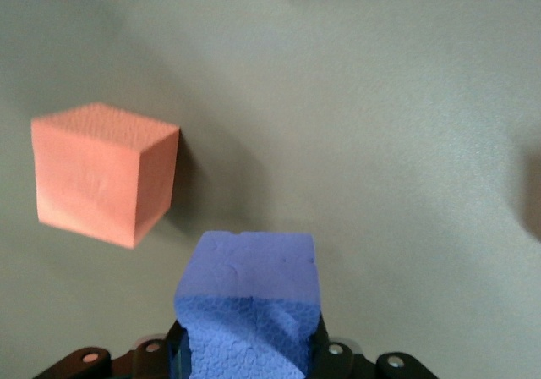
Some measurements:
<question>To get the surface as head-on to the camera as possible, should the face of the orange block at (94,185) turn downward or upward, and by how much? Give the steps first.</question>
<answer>Normal (right, down, forward): x=-0.10, y=0.36, z=-0.93
Result: Turn it 25 degrees upward.</answer>
